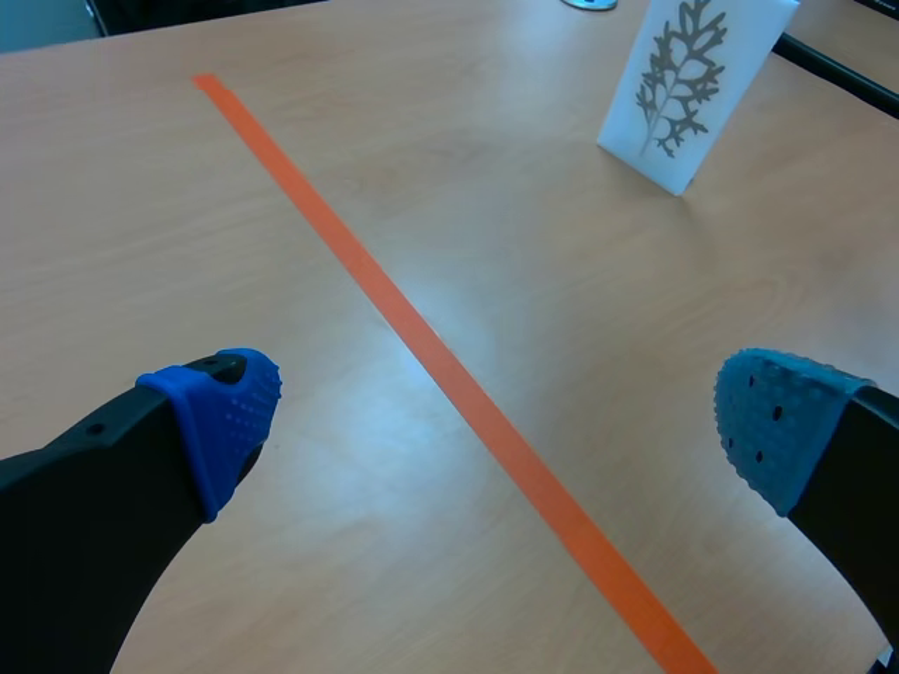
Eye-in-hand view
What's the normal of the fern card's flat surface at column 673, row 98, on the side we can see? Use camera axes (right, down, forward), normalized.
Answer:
[-0.70, 0.35, -0.62]
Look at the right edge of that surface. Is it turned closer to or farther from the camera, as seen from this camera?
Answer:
Closer.
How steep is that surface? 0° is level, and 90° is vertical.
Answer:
76 deg.
